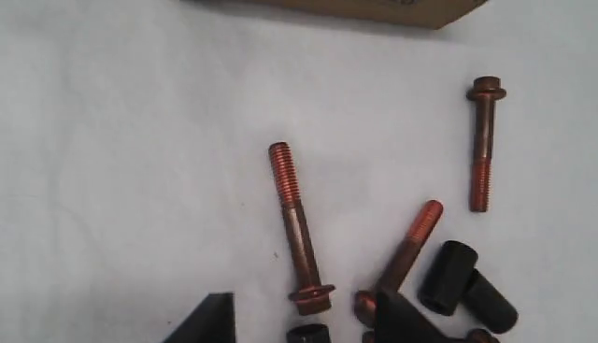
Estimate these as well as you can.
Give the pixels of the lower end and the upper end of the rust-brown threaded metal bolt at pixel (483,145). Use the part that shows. (478,211) and (488,76)
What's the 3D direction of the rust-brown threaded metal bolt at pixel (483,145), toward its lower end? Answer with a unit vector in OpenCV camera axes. (-0.09, 0.99, -0.13)
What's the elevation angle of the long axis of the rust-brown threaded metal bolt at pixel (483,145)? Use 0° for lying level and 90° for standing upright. 5°
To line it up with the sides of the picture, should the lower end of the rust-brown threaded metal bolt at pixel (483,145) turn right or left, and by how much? turn it right by 4°
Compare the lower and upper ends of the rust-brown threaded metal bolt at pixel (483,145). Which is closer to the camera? the lower end
